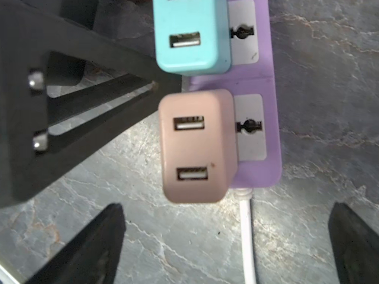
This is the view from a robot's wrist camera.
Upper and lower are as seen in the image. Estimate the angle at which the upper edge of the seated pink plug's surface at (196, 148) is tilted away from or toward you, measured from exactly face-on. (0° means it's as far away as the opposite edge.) toward me by 12°
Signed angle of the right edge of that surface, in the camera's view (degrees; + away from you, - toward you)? -13
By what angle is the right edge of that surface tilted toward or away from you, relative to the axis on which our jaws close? toward me by 7°
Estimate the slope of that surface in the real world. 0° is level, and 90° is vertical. 3°
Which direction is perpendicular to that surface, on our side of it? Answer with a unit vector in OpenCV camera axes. [-0.24, 0.19, -0.95]
